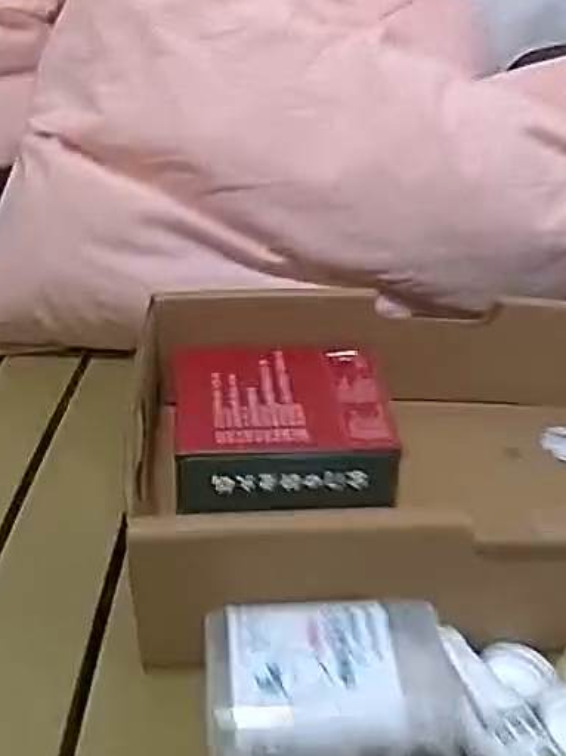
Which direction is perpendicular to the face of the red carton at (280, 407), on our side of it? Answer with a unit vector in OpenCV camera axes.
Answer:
x=0.04, y=-0.87, z=-0.49
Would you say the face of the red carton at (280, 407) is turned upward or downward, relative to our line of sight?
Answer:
Upward
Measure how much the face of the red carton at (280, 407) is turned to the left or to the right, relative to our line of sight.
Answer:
4 degrees to the right
